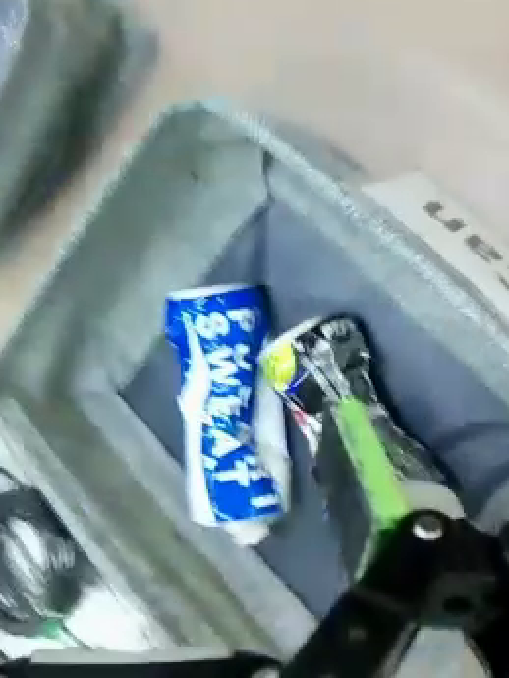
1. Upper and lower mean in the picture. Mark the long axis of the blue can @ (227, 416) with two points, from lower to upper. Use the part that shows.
(244, 547) and (207, 285)
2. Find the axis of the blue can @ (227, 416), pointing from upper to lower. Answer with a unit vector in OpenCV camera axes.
x=0.16, y=0.98, z=-0.08
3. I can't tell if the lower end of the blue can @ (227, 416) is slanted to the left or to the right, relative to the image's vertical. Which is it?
to the right
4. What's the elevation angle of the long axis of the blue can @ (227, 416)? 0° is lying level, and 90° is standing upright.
3°
